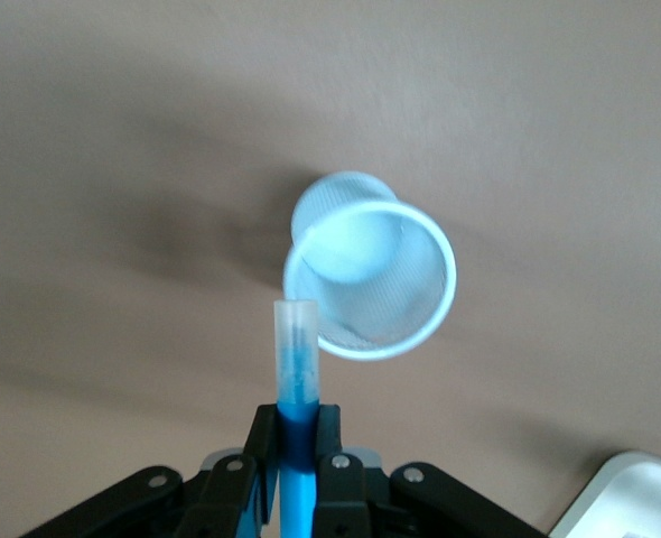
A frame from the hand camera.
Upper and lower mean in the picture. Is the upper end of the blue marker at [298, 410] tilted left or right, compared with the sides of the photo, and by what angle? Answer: Left by 1°.
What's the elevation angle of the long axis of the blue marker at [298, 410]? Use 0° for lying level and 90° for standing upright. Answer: 20°.
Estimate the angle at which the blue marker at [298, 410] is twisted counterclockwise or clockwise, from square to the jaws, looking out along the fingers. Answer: 0°.
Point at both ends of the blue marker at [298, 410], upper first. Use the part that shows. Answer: [297, 300] and [299, 537]
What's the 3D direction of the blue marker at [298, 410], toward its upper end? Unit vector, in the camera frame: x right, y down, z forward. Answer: [-0.01, -1.00, -0.01]
